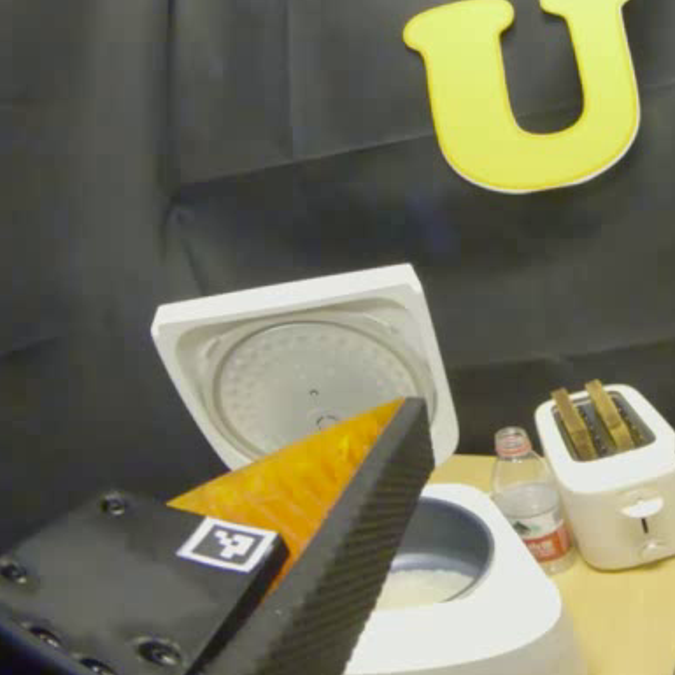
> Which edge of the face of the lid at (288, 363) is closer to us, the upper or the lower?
The upper edge.
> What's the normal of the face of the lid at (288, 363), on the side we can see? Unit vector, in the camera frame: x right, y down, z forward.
(0.07, 0.55, -0.83)
